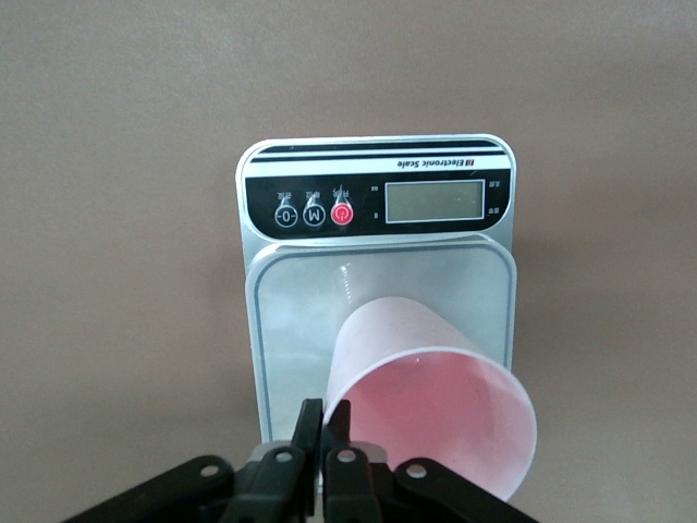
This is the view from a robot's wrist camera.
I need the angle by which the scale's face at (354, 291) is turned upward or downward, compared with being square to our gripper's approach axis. Up by 1°.
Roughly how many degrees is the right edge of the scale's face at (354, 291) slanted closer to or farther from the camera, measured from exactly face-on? Farther by 5°.
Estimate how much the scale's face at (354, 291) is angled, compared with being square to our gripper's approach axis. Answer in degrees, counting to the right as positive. 4
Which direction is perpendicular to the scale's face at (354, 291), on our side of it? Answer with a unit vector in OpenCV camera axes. [0.07, 0.06, -1.00]
